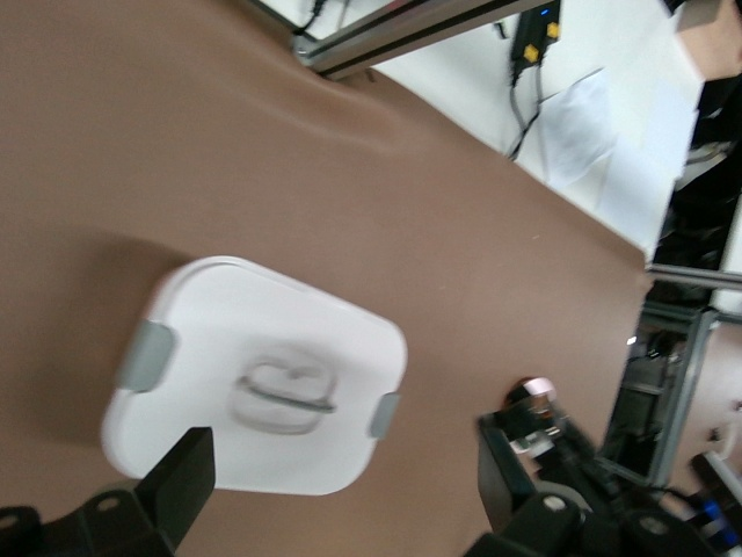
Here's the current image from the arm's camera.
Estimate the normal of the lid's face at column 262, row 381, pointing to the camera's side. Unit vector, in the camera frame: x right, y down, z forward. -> [0.58, 0.16, -0.80]
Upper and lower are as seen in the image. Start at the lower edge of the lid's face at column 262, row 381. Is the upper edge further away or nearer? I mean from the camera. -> Nearer
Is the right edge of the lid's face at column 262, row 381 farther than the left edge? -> Yes
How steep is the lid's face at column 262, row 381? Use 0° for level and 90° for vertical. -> 1 deg
